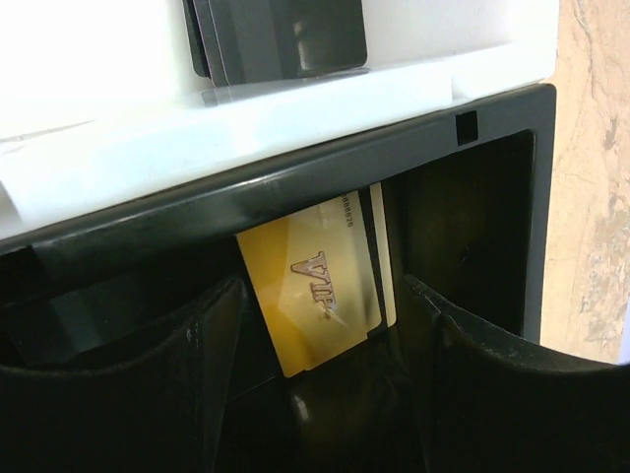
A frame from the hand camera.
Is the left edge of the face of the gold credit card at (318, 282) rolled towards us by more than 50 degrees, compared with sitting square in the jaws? nope
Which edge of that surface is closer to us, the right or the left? the left edge
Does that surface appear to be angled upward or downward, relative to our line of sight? downward
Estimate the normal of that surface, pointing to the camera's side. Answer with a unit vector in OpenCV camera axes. x=0.42, y=0.30, z=-0.86
